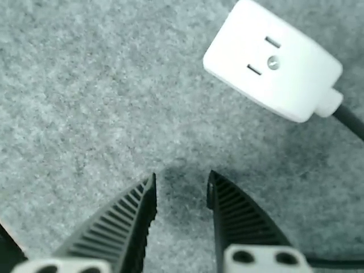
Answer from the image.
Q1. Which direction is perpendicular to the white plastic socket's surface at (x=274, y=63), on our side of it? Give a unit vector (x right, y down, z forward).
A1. [-0.05, 0.15, -0.99]

